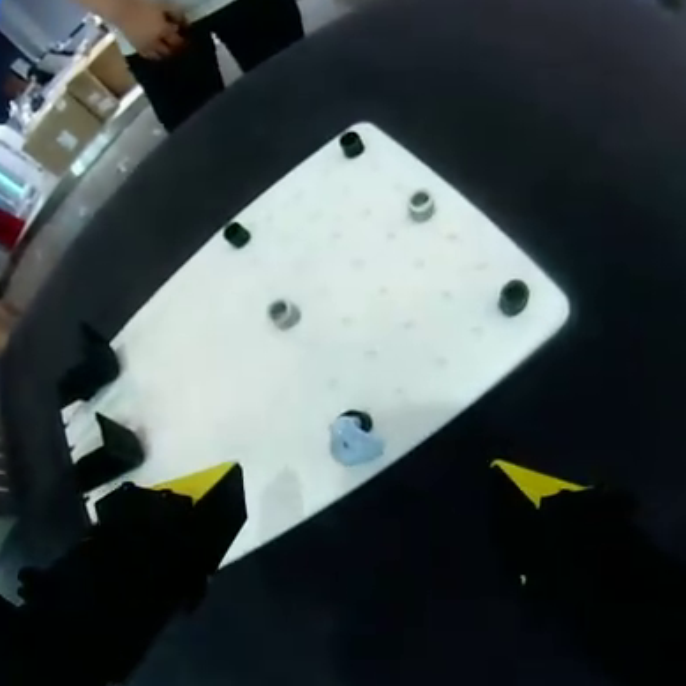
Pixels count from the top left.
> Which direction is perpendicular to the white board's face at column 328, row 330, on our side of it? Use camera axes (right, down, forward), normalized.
[-0.34, -0.25, -0.90]
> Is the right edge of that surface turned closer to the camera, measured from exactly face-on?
yes
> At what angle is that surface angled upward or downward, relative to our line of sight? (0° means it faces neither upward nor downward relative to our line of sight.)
up by 18°
